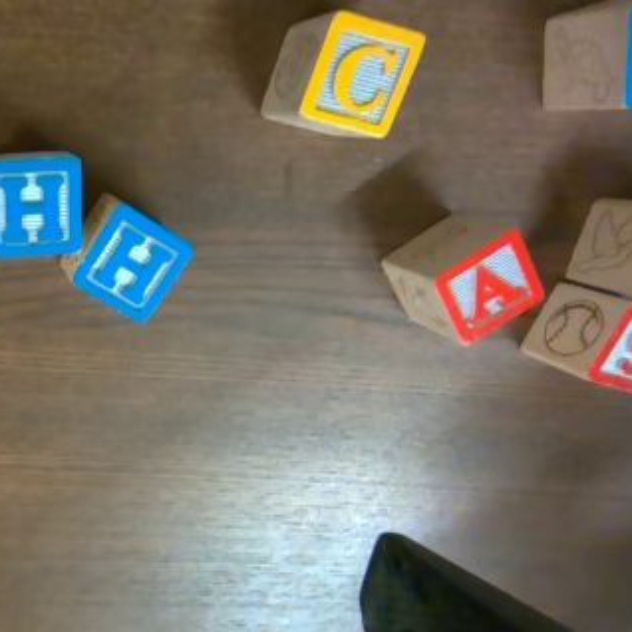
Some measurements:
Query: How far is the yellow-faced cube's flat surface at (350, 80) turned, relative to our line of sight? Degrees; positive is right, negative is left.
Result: 27
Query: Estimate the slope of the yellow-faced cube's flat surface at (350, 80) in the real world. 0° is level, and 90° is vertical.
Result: 1 deg
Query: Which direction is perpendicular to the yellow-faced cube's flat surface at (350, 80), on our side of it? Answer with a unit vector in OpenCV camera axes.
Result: x=0.43, y=0.30, z=-0.85
